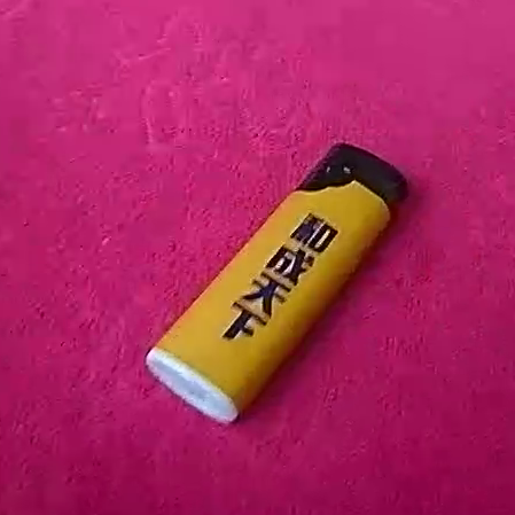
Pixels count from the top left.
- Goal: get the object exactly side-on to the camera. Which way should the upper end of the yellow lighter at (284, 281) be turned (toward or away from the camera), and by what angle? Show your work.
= Ends: upper (384, 158); lower (182, 402)
Axis, lower to upper (right, down, forward): x=0.57, y=-0.65, z=0.51
Result: turn it toward the camera by 32°
